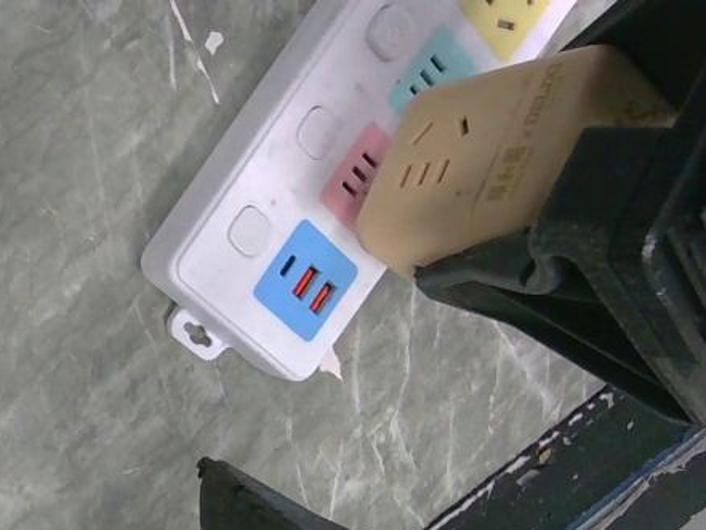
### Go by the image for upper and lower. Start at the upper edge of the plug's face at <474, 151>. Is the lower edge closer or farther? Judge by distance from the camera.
Closer

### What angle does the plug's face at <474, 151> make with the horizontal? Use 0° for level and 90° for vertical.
88°

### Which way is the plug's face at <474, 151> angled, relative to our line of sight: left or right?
Left

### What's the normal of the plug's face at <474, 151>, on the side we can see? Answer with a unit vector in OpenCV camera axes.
x=-0.61, y=-0.46, z=-0.64

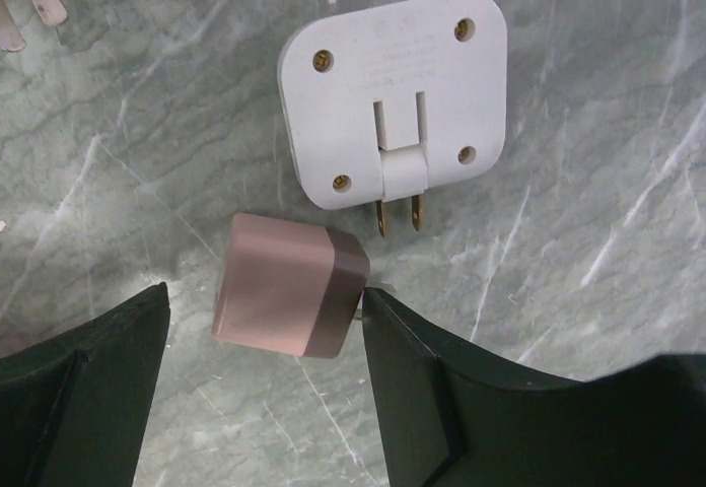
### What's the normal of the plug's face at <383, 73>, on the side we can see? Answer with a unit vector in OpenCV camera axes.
x=0.25, y=0.43, z=-0.87

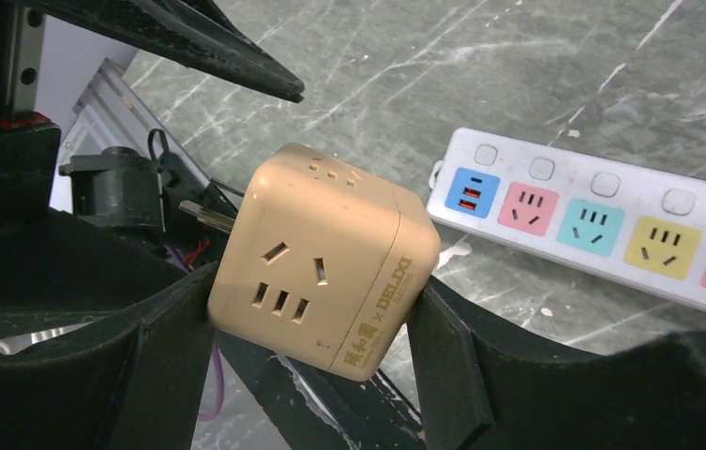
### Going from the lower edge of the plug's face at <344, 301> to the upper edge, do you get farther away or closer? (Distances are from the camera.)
Closer

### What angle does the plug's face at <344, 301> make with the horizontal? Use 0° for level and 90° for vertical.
32°

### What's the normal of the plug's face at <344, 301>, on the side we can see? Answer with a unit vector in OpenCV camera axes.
x=-0.01, y=0.28, z=-0.96

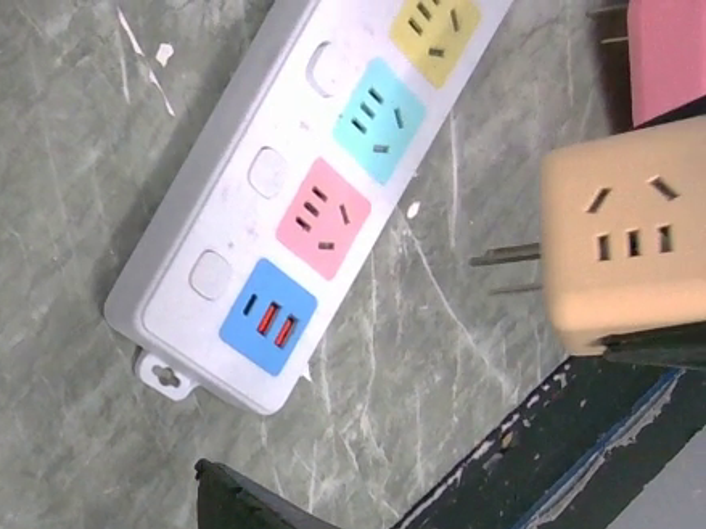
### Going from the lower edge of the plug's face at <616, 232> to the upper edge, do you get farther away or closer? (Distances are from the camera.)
Farther away

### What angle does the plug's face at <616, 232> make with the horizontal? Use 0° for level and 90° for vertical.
66°

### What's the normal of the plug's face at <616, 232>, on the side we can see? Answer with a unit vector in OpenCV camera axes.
x=-0.30, y=-0.29, z=-0.91

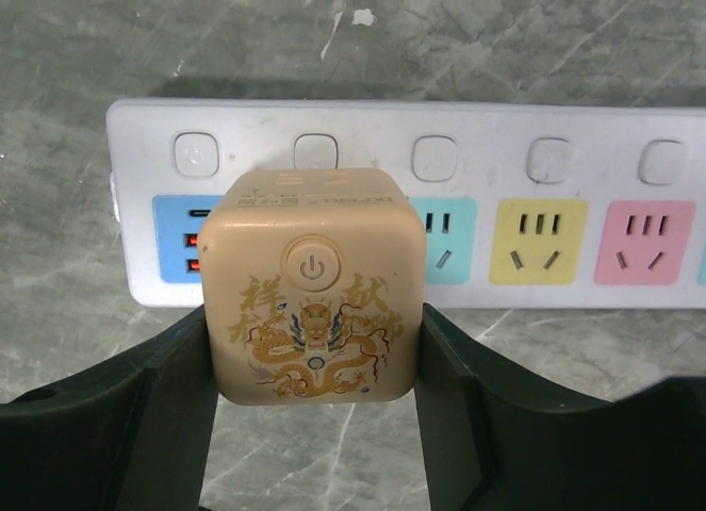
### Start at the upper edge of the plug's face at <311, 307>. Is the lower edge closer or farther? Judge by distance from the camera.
Farther

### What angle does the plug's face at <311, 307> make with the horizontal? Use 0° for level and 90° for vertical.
2°

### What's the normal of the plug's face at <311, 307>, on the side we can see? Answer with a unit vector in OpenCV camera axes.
x=0.07, y=0.36, z=-0.93

